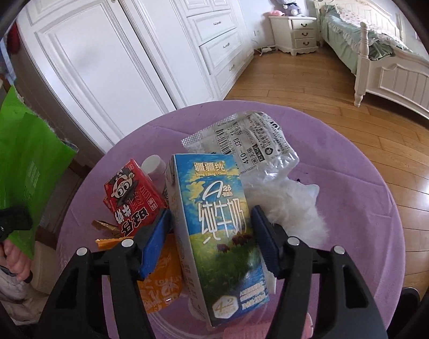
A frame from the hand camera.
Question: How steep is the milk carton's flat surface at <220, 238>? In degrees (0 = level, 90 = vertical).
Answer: 37 degrees

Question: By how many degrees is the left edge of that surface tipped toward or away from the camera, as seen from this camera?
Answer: 21 degrees toward the camera

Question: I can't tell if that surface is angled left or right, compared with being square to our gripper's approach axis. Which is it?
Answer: right

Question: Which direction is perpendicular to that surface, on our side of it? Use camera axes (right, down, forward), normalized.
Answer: [0.32, -0.41, -0.85]

